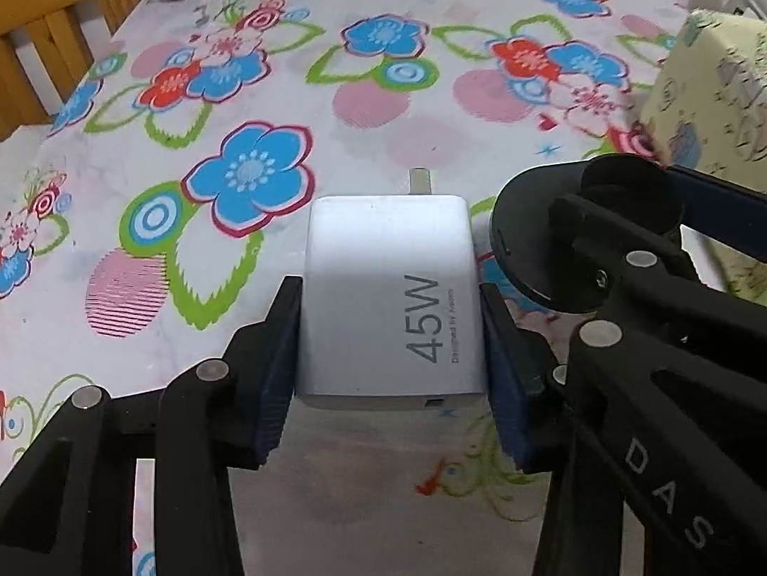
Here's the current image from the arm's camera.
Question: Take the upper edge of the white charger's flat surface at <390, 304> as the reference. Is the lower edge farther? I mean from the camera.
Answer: nope

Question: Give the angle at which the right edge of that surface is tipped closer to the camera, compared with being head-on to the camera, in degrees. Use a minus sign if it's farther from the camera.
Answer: 1

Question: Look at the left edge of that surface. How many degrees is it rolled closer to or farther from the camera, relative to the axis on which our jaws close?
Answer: 2 degrees farther

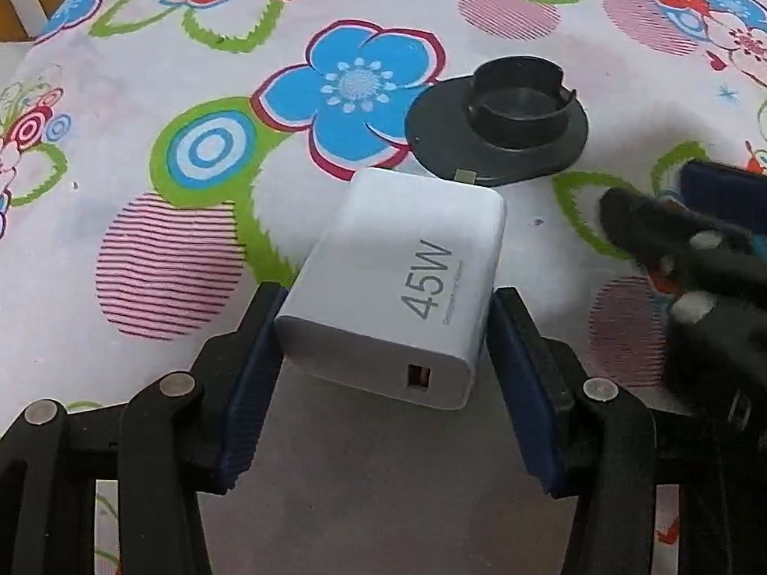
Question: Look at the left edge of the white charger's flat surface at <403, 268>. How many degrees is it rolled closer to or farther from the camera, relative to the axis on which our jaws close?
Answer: 0 degrees

